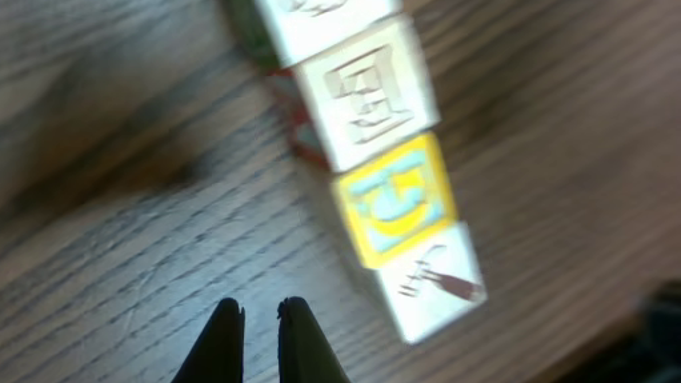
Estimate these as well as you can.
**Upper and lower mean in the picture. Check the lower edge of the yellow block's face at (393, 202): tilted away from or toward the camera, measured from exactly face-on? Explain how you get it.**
Normal (right, down, forward): (0.43, 0.28, -0.86)
Result: away

